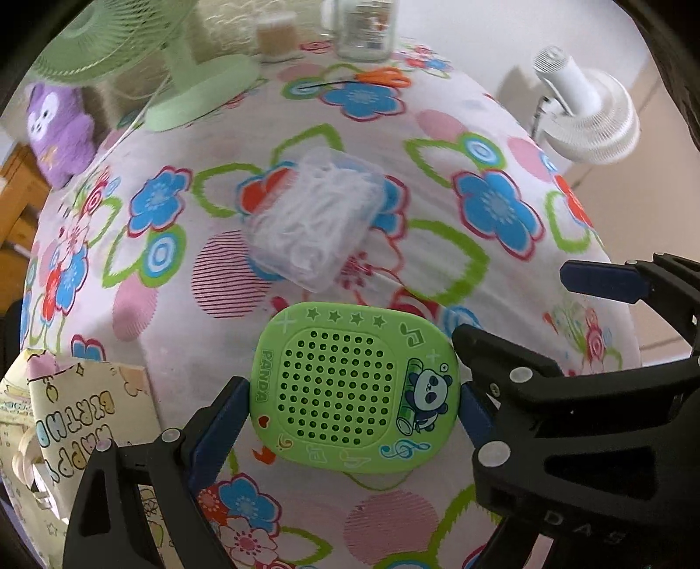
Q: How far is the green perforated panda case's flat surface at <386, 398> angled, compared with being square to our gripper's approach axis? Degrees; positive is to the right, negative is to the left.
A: -2
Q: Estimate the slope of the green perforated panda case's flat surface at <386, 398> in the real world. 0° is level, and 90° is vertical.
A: 2°
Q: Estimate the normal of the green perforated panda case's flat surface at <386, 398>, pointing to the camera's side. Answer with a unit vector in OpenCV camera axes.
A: [-0.02, -0.37, -0.93]
